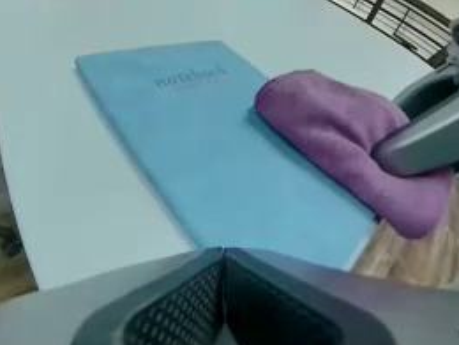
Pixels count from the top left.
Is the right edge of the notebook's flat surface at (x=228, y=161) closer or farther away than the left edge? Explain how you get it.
Normal (right, down, forward): [0.31, -0.58, -0.75]
Result: farther away

